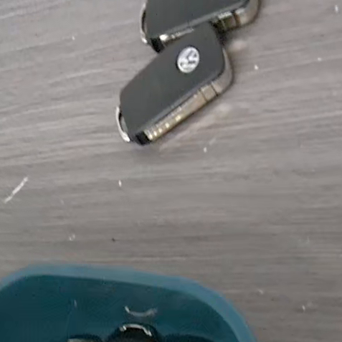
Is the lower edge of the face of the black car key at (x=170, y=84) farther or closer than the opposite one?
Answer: closer
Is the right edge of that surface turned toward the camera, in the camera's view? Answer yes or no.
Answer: yes
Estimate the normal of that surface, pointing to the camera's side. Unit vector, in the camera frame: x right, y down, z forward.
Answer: [-0.47, -0.42, -0.77]
